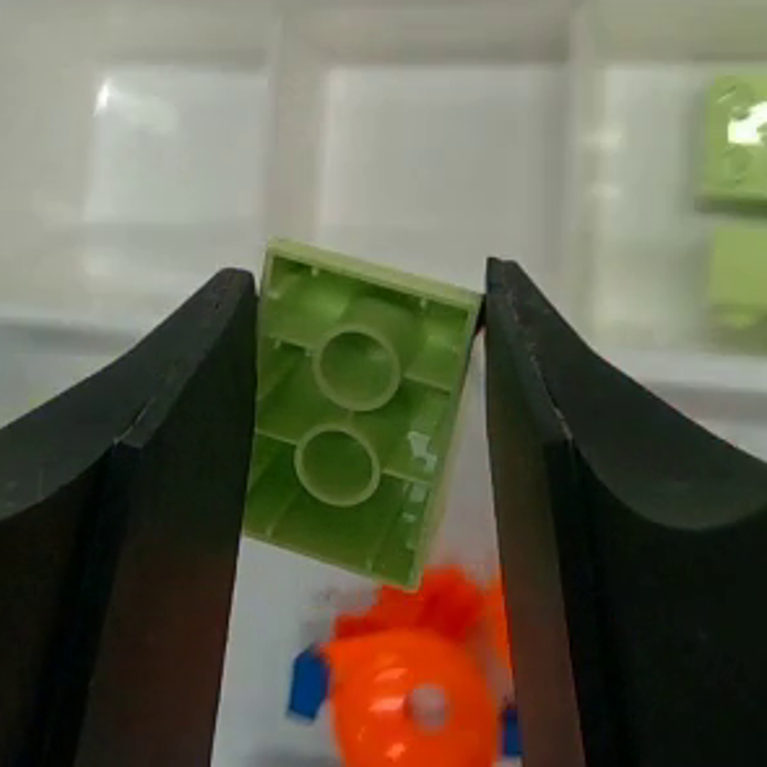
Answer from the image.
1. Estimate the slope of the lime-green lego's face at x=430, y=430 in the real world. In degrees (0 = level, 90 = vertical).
18 degrees
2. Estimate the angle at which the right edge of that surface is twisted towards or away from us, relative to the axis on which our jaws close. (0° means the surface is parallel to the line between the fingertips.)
towards by 3 degrees
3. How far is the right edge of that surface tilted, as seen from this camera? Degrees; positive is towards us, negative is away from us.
2
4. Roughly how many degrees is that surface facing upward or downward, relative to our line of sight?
down by 11 degrees
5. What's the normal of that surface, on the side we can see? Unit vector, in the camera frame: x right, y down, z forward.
x=-0.08, y=0.14, z=-0.99
